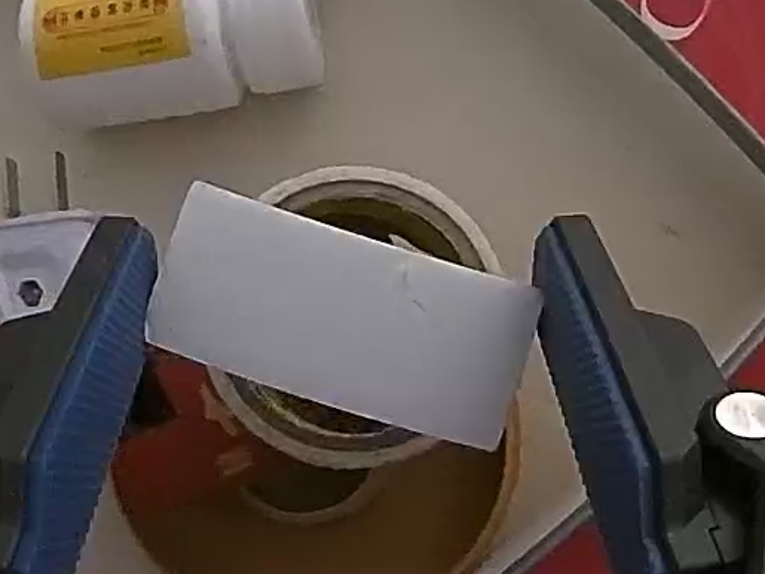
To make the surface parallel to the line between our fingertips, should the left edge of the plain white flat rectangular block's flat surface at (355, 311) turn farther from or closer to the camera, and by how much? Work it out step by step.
Normal (right, down, forward): (-0.03, -0.04, -1.00)
Line between the fingertips: (1.00, 0.00, 0.04)
Result: turn it 4 degrees closer to the camera

